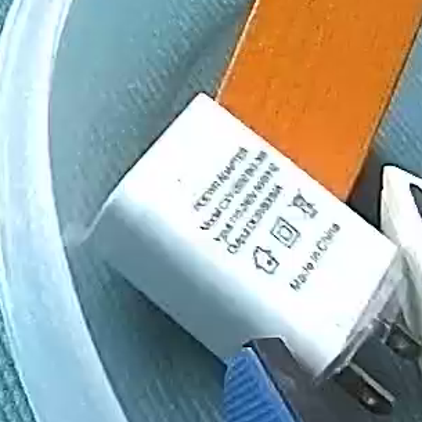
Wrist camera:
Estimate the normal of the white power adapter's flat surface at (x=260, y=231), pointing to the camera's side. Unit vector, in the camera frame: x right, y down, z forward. [0.33, -0.49, -0.81]
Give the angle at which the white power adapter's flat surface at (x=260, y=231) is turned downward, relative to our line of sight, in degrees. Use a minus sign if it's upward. -31
